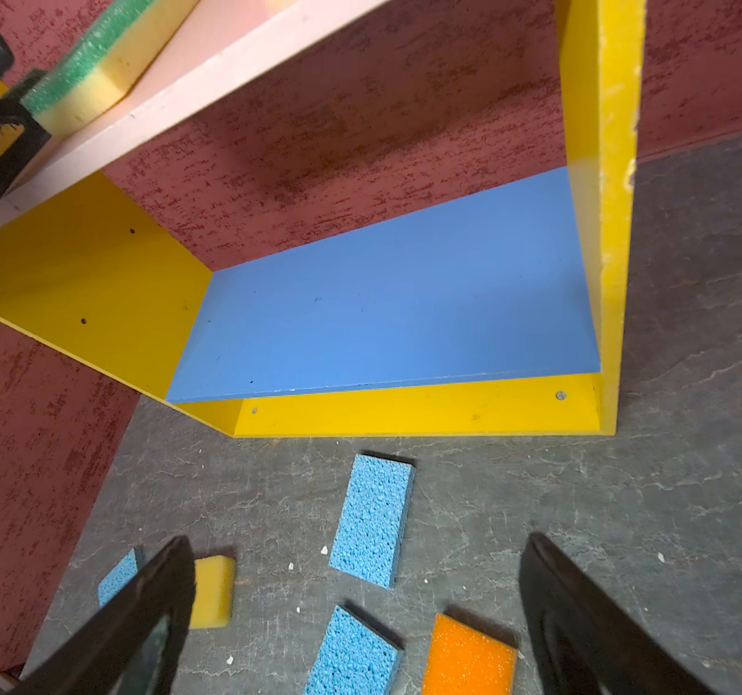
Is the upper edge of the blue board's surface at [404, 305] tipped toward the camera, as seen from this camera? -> no
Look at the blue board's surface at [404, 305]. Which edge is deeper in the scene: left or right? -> the left edge
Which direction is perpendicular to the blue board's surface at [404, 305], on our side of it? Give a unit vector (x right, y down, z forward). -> [-0.44, -0.48, -0.76]
